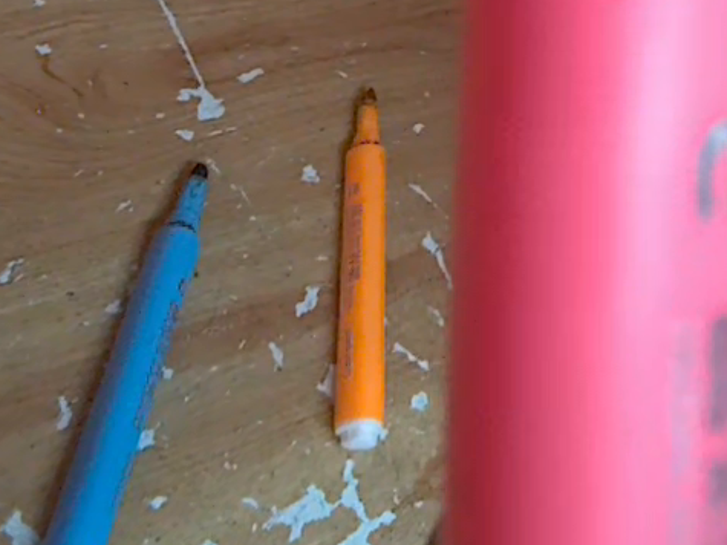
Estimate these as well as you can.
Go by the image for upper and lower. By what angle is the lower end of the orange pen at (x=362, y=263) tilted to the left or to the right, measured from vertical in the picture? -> To the left by 1 degree.
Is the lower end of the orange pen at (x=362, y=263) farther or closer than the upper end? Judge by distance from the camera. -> Closer.
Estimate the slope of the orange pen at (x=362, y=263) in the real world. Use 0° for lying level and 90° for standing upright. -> 1 degree.
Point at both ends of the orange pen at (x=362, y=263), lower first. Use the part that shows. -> (x=361, y=451) and (x=364, y=89)
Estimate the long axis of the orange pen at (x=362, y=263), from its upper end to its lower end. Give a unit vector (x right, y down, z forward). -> (0.01, 0.92, -0.40)
